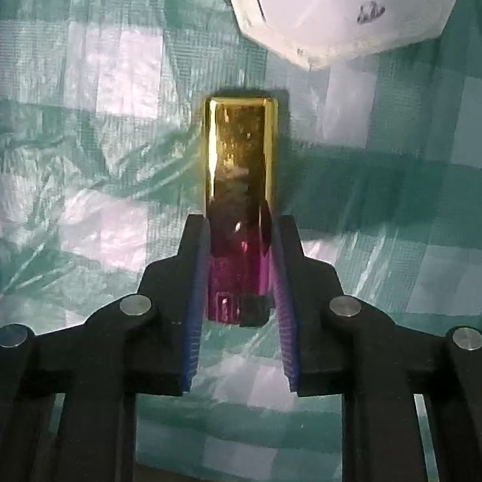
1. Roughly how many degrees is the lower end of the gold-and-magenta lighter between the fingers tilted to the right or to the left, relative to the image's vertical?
left by 1°
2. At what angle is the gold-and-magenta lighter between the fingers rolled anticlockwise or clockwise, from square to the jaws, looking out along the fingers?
clockwise by 1°
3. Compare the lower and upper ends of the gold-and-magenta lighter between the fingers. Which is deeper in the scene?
lower
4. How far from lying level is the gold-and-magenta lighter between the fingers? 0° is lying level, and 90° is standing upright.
5°
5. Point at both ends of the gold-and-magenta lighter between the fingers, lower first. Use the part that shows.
238,326 and 242,95
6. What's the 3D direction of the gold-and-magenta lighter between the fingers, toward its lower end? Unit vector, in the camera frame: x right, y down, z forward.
(-0.01, 0.94, 0.35)
